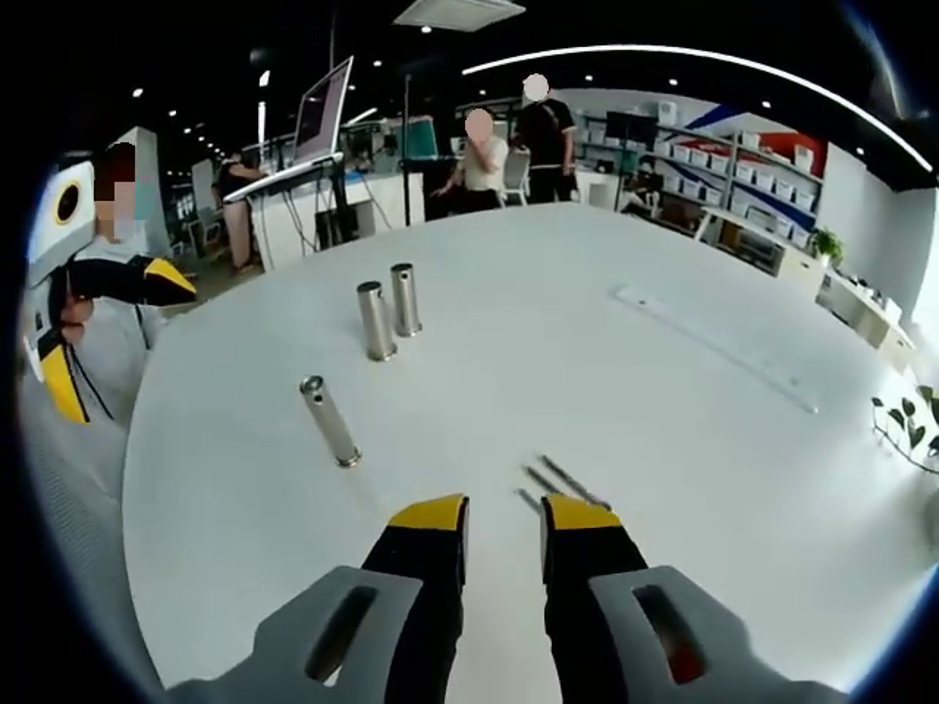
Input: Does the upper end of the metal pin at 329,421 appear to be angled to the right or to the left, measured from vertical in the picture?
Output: To the left.
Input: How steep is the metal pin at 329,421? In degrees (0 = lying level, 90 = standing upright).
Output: 89 degrees.
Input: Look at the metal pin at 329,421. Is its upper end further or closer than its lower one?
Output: Closer.
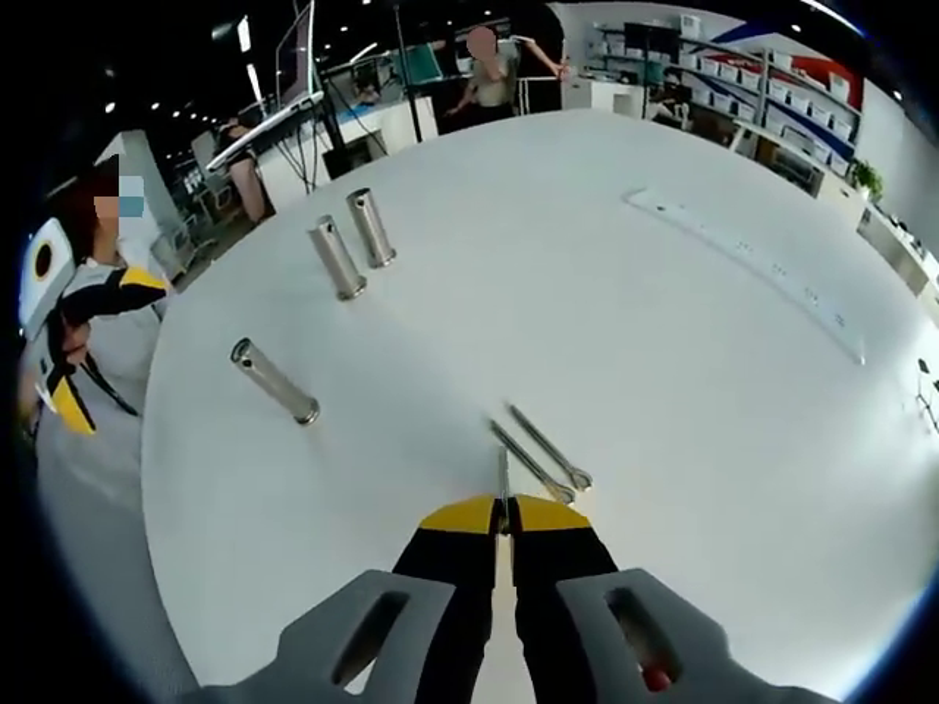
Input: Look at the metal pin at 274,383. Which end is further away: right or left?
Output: The right end.
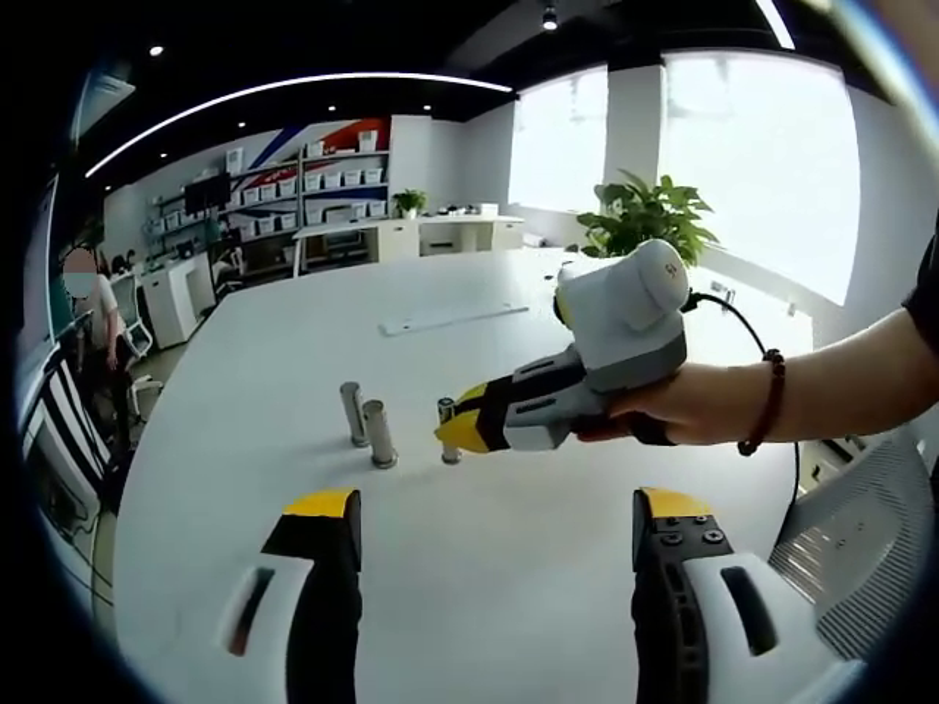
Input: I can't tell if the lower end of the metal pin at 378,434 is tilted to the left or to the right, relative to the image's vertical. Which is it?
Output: To the right.
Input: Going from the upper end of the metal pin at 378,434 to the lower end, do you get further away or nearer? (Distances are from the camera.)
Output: Further away.
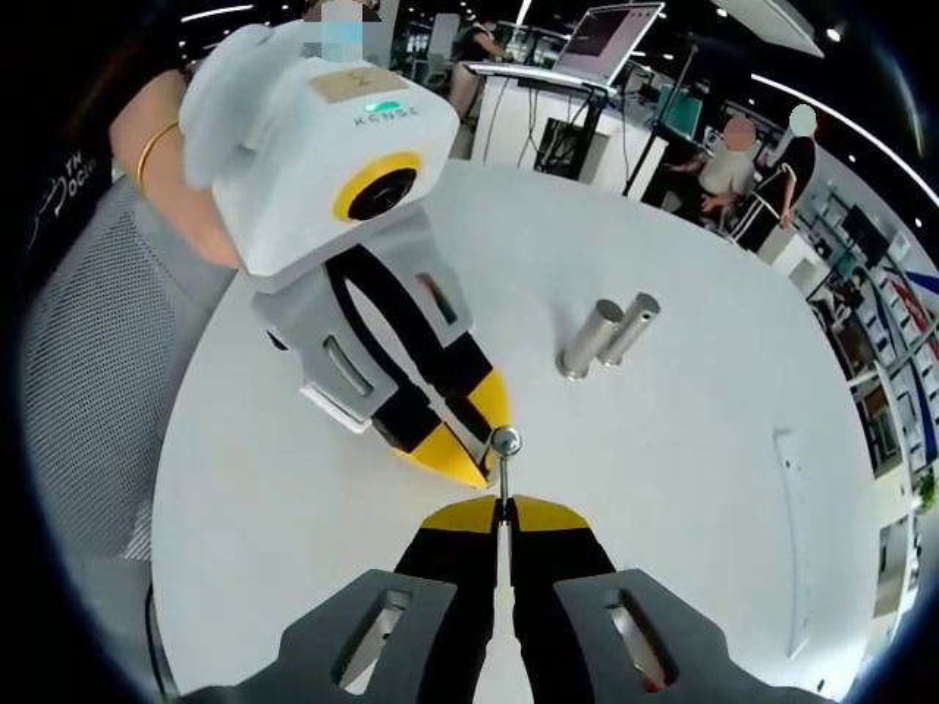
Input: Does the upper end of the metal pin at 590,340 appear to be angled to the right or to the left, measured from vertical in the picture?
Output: To the right.
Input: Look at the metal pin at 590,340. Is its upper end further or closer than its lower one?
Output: Closer.
